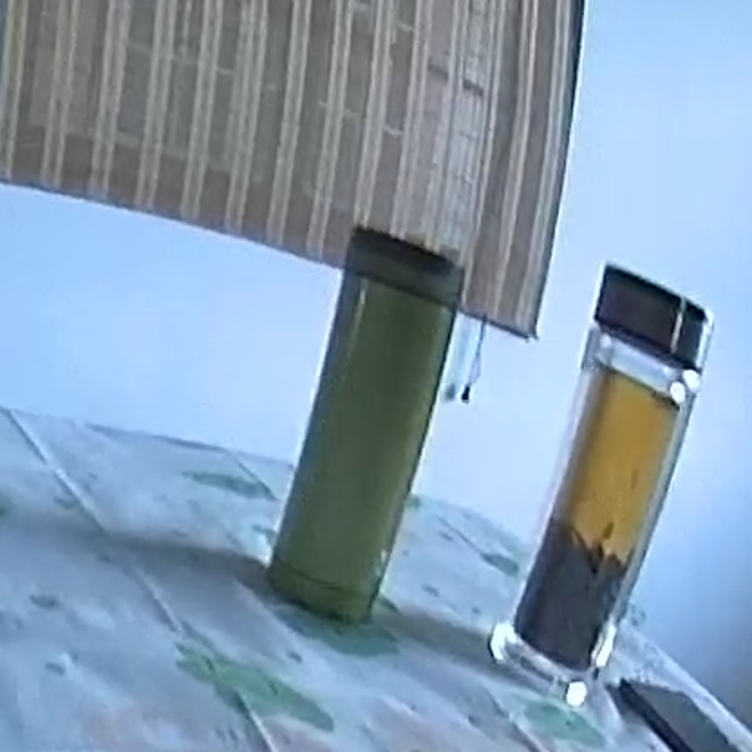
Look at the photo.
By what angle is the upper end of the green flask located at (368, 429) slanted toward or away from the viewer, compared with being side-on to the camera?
6 degrees toward the viewer.
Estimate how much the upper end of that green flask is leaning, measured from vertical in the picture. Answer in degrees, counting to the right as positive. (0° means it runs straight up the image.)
15
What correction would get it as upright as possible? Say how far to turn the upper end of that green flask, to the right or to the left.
0 degrees.
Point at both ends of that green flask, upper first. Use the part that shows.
(412, 242) and (311, 613)
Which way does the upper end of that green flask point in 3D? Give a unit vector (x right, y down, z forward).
(0.30, -0.95, -0.06)
